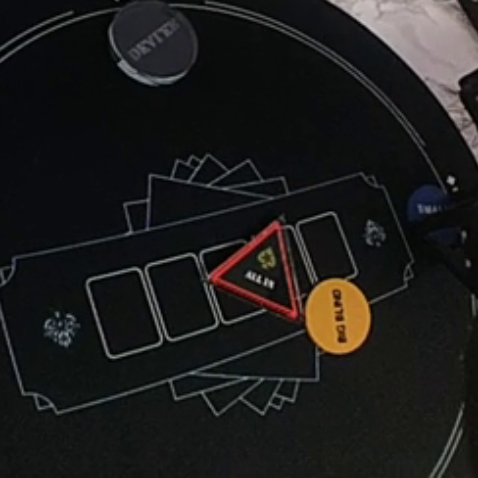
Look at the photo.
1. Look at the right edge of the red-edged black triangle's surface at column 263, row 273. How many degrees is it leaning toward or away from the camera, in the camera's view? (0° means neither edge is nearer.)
Away by 28°
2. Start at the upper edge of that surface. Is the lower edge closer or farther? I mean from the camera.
Closer
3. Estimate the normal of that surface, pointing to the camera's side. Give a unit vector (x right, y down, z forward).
x=0.43, y=-0.25, z=-0.87
